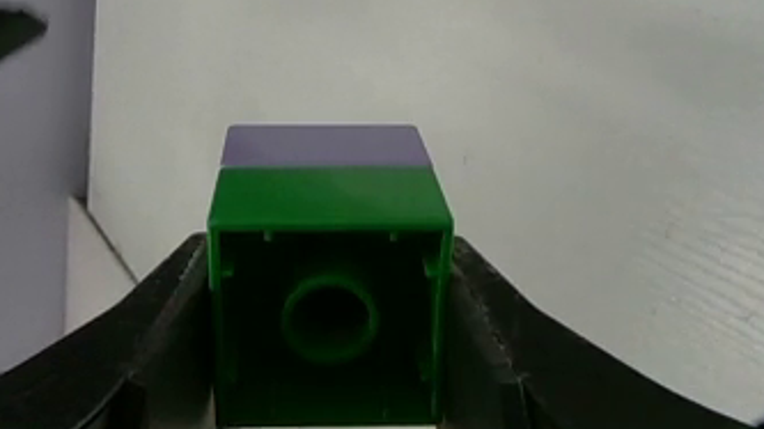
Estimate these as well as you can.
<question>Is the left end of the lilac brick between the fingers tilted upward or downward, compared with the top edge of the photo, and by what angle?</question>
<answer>0 degrees</answer>
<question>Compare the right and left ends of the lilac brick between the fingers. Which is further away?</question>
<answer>right</answer>
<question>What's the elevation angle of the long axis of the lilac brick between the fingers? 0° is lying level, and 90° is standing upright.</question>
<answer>68 degrees</answer>
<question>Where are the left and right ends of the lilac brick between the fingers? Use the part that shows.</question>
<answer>223,147 and 430,147</answer>
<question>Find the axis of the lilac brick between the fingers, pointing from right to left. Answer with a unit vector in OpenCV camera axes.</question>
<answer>x=-0.98, y=0.02, z=-0.21</answer>
